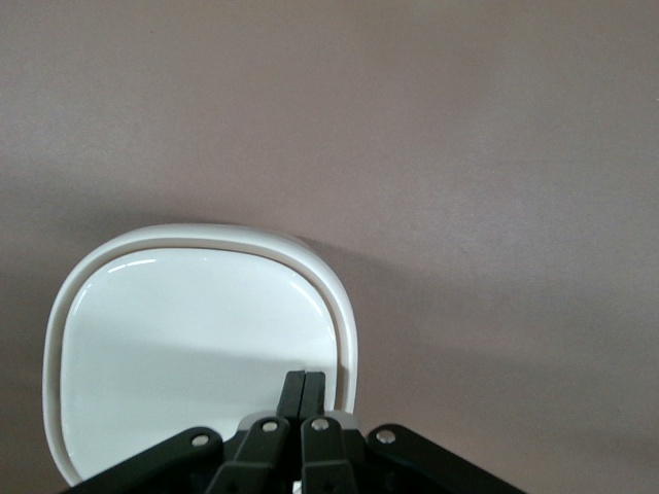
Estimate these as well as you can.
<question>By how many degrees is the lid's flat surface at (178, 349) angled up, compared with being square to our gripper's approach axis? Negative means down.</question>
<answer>0</answer>
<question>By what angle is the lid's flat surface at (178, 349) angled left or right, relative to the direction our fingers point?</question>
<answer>Right by 2 degrees</answer>
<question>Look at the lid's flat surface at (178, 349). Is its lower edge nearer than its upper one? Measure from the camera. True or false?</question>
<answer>False</answer>
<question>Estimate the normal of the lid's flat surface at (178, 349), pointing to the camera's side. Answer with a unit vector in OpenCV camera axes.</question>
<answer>[0.01, 0.13, -0.99]</answer>
